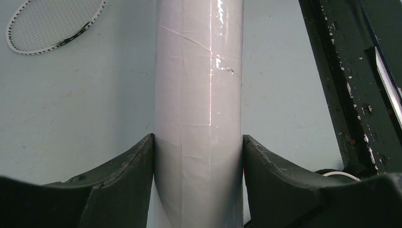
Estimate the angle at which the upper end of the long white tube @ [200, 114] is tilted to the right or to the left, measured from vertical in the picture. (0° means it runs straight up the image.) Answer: right by 1°
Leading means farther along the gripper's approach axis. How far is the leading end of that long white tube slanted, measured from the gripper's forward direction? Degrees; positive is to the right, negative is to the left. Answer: 1
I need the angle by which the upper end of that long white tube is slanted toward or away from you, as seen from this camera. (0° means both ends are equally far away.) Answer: away by 13°
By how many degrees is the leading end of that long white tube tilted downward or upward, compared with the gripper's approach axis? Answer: up by 30°
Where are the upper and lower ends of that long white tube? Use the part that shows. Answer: [202, 0] and [199, 227]
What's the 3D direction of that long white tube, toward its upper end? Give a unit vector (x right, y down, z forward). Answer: (0.01, -0.98, 0.18)
